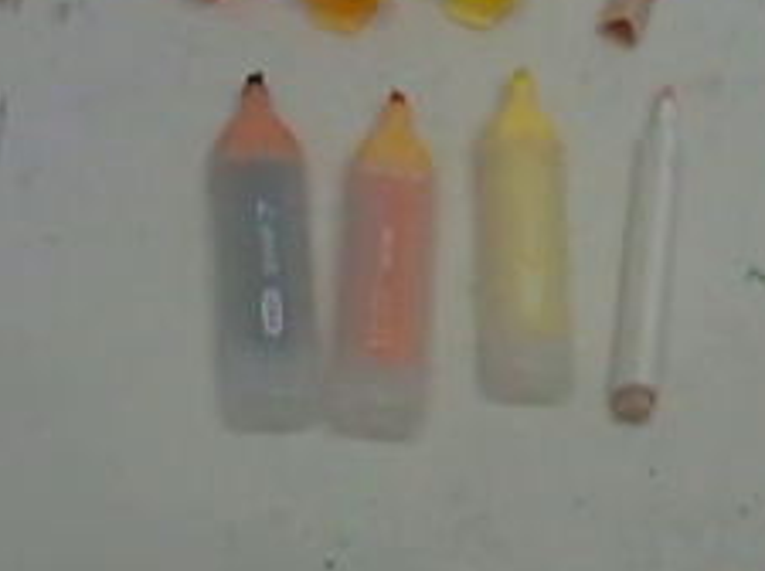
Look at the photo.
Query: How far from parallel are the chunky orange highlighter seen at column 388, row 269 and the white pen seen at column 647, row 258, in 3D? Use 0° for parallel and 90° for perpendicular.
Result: 8 degrees
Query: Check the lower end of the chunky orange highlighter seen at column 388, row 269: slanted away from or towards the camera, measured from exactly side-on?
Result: Towards
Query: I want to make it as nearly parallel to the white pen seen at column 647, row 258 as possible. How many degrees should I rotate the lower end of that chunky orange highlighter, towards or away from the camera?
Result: Turn it 4 degrees towards the camera
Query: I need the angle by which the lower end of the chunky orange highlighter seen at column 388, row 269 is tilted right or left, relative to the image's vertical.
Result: 4 degrees left
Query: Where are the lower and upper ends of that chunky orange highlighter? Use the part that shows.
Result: column 377, row 437 and column 400, row 93
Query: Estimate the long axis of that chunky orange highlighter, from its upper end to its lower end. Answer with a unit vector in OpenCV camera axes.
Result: (-0.07, 0.90, -0.44)
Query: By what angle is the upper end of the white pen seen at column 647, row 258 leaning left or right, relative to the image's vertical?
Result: 6 degrees right
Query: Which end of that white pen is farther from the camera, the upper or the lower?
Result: Upper
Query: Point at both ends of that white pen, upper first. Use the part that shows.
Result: column 666, row 86 and column 629, row 423
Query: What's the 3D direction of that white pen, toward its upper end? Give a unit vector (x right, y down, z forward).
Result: (0.18, -0.85, 0.50)
